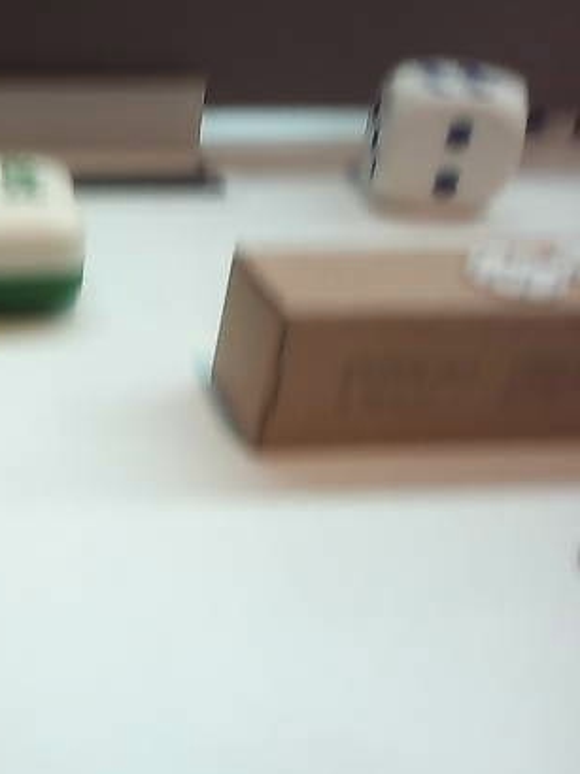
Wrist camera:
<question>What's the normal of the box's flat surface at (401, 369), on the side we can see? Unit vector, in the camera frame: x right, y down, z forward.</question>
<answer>x=0.34, y=0.50, z=-0.80</answer>
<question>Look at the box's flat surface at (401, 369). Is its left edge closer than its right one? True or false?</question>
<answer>True.</answer>
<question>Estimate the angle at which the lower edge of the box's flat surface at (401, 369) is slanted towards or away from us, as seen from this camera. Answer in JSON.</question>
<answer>{"direction": "away", "degrees": 32}</answer>
